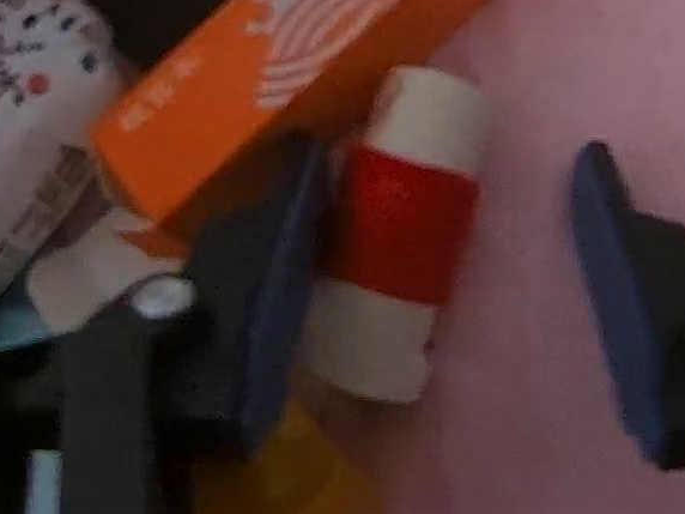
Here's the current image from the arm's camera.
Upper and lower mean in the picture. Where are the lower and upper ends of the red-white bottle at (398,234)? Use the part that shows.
(354,398) and (441,69)
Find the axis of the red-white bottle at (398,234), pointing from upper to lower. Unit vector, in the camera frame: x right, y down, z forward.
(-0.27, 0.96, 0.02)
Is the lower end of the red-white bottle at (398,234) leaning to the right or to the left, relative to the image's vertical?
left
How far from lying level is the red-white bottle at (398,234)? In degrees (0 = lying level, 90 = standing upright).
5 degrees
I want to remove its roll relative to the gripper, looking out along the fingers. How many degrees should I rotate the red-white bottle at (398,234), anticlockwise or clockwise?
turn it 17 degrees anticlockwise
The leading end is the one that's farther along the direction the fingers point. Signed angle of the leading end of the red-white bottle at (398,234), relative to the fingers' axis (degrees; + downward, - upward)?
-53
